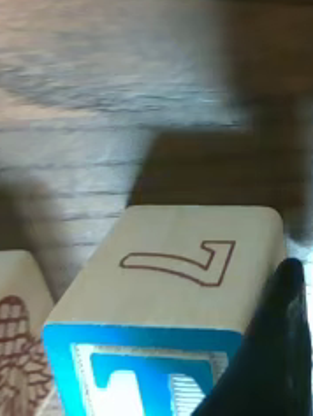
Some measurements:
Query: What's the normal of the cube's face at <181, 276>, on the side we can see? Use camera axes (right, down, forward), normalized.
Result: x=-0.19, y=-0.81, z=-0.55
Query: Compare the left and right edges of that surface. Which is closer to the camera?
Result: The right edge
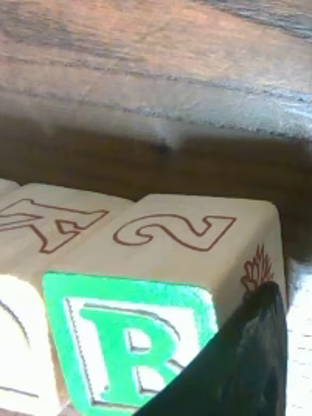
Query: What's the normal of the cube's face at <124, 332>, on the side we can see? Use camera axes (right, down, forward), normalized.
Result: x=-0.47, y=0.42, z=-0.78
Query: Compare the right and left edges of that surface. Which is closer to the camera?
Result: The right edge
